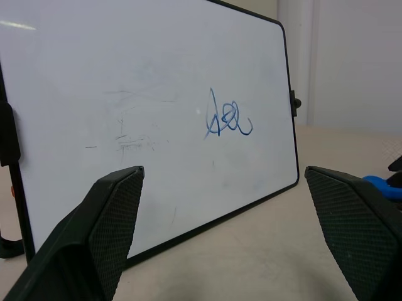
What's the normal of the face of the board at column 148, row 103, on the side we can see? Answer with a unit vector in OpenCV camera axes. [0.63, 0.01, -0.78]
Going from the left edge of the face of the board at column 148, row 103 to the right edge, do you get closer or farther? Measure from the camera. farther
